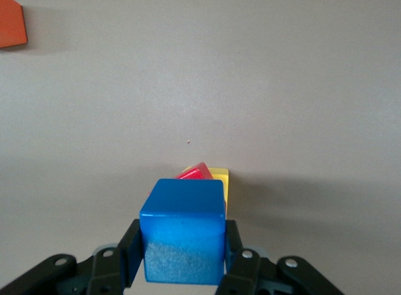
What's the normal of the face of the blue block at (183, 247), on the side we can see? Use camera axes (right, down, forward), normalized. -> [-0.03, 0.22, -0.98]
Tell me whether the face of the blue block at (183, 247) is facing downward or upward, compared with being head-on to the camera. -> down
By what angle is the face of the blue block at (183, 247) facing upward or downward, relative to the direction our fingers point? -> down by 5°
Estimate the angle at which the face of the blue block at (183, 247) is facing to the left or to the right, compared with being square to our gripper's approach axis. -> left by 2°
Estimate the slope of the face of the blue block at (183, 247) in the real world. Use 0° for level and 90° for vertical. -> 11°
